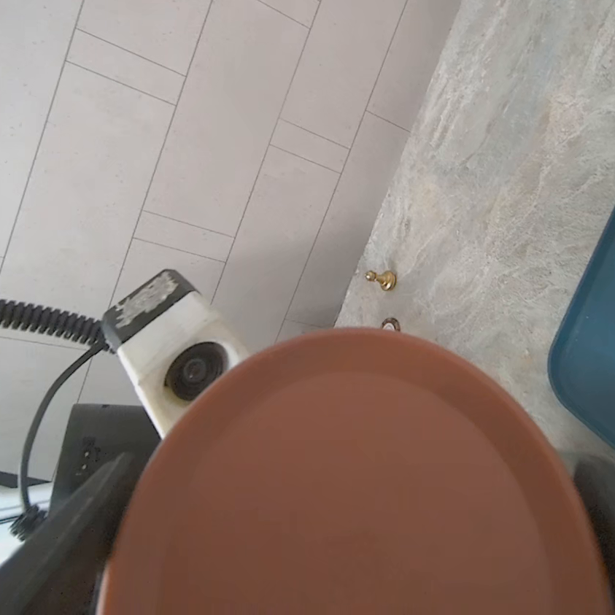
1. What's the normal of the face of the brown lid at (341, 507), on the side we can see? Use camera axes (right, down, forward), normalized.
(-0.05, -0.32, -0.95)
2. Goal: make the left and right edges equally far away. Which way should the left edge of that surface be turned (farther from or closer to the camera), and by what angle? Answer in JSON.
{"turn": "none", "degrees": 0}
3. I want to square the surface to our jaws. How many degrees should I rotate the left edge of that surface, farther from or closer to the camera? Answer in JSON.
{"turn": "farther", "degrees": 2}
